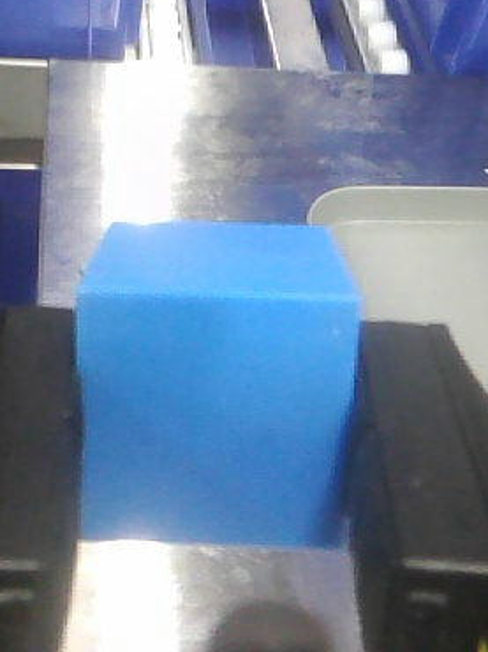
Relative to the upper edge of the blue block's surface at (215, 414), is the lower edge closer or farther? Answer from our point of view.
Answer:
farther
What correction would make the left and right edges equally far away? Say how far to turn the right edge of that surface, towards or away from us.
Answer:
turn it 1° towards us
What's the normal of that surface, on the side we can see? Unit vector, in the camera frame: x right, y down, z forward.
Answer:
(0.04, 0.54, -0.84)
